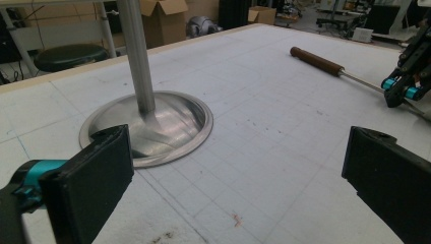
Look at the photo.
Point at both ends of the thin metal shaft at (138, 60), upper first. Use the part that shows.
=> (127, 0) and (148, 112)
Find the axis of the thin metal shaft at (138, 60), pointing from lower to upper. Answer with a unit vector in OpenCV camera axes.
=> (0.02, -0.80, -0.59)
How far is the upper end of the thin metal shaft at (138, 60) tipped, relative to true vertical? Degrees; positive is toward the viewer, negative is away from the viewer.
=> 2
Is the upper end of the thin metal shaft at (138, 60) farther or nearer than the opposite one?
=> nearer
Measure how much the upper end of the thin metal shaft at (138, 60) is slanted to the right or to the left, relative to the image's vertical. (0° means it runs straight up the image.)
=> 11 degrees left
